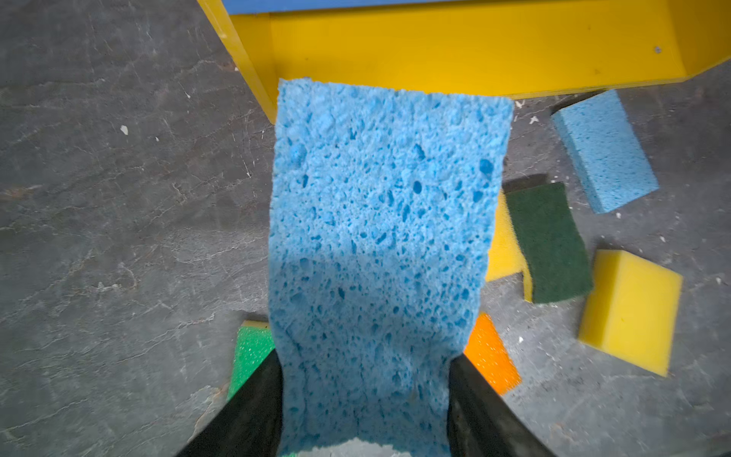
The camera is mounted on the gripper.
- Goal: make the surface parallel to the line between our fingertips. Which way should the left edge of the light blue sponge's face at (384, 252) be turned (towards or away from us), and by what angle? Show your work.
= Normal (right, down, forward): [0.03, 0.09, -1.00]
Line between the fingertips: [1.00, 0.00, 0.01]
Result: Turn it away from us by 1°.
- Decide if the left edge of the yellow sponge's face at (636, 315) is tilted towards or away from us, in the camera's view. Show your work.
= Normal (right, down, forward): [0.07, -0.08, -0.99]
Result: Towards.
